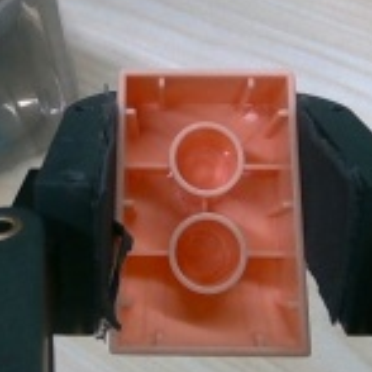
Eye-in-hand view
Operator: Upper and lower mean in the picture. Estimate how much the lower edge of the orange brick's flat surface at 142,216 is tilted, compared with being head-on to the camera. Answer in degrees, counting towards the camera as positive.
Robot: 13
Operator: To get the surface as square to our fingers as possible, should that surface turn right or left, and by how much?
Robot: turn it 4 degrees right
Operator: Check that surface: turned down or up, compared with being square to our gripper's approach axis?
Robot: up
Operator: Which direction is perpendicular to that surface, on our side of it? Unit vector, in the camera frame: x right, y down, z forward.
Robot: [0.01, -0.28, -0.96]
